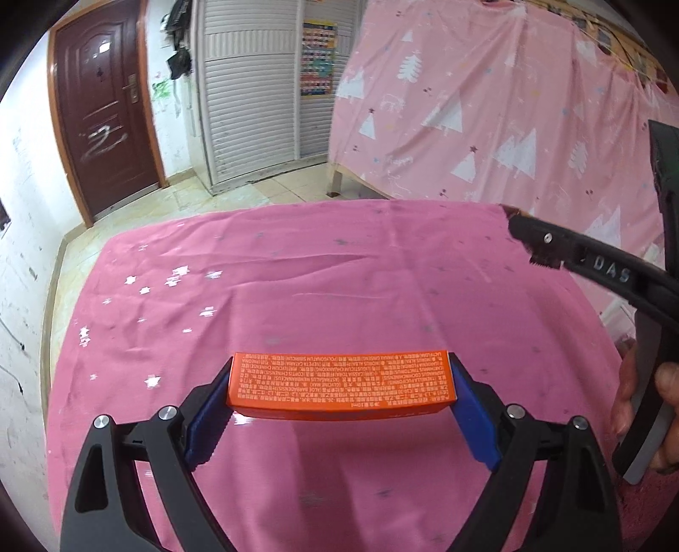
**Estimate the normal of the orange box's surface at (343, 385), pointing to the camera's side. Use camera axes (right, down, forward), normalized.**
[0.03, -0.66, -0.75]

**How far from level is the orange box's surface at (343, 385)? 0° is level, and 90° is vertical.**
4 degrees

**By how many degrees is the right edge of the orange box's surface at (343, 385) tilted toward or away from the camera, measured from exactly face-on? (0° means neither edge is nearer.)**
Away from the camera by 3 degrees

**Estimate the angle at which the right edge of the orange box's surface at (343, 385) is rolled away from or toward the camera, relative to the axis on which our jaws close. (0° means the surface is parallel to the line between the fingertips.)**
Away from the camera by 1 degree

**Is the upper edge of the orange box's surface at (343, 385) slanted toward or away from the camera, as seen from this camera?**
Away from the camera

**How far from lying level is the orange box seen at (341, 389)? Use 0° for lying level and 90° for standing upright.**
2 degrees

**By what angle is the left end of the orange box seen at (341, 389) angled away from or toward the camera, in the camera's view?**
Toward the camera by 3 degrees

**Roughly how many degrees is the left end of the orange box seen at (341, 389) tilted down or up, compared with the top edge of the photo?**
Down by 1 degree

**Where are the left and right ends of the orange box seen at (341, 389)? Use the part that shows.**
(227, 385) and (455, 380)

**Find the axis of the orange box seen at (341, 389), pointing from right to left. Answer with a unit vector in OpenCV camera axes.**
[-1.00, 0.00, -0.04]

